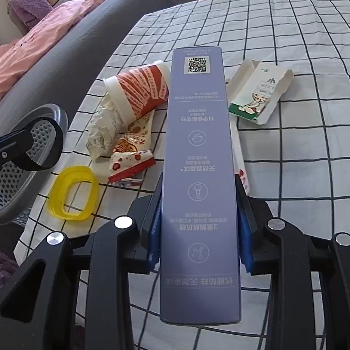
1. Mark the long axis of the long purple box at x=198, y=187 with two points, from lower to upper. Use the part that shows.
x=201, y=324 and x=196, y=47
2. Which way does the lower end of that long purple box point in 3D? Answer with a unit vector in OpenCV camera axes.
(-0.03, 0.94, -0.33)
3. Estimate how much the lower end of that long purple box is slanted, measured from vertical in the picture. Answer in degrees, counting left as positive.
-1
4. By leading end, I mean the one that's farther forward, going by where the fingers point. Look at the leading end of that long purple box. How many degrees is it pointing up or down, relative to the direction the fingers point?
43 degrees up
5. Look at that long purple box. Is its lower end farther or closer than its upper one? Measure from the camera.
closer
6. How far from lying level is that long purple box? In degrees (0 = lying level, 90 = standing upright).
9 degrees
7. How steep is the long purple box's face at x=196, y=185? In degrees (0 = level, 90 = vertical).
17 degrees
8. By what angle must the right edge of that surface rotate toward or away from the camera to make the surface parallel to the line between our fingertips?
turn it 2 degrees away from the camera
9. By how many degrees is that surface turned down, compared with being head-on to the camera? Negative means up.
-17
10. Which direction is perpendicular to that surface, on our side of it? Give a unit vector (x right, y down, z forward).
(-0.14, -0.33, -0.93)
